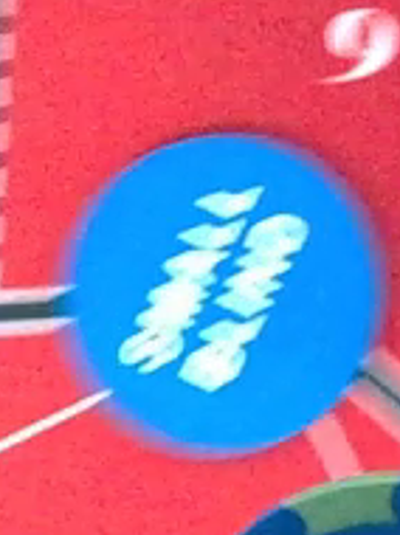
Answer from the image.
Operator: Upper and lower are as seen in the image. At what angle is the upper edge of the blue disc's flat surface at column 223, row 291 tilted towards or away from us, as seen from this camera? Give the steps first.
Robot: Normal (right, down, forward): [-0.15, -0.15, -0.98]
Result: away from us by 8°
